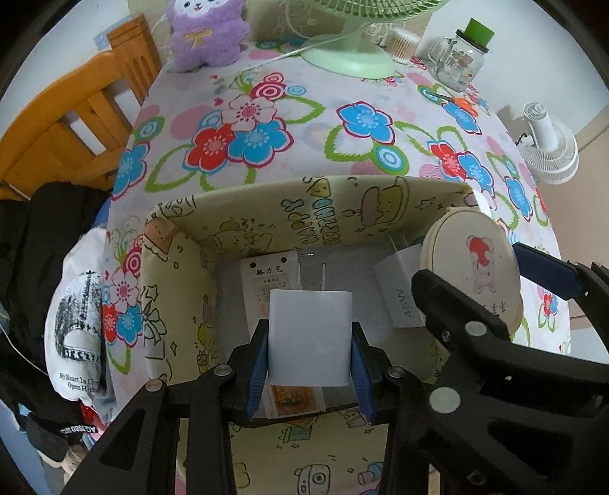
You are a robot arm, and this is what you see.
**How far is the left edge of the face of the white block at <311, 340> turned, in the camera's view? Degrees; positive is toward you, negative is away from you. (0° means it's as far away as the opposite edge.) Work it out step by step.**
Normal (right, down, forward): (-0.04, -0.35, -0.93)
Result: -1

